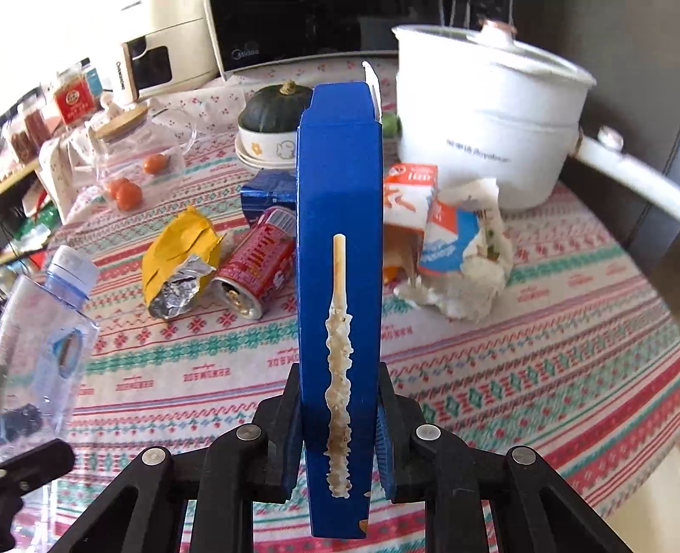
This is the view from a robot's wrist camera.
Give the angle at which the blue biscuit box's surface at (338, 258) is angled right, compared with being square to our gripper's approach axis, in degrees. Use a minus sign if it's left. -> -2
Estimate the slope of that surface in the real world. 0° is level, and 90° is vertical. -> 49°
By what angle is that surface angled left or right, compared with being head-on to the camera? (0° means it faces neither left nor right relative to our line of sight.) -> 2° left
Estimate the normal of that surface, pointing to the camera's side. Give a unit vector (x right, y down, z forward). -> [-0.04, 0.17, -0.99]
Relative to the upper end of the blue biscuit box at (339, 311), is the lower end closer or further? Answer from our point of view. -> further
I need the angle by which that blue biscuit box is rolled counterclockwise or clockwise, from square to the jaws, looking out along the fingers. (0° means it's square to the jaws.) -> 0°
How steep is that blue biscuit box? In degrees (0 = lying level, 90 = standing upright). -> 48°
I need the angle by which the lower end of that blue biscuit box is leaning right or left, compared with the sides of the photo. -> 0°
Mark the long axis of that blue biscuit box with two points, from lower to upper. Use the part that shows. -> (340, 539) and (338, 81)
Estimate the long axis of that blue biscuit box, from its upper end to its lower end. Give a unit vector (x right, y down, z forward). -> [0.00, 0.99, 0.14]
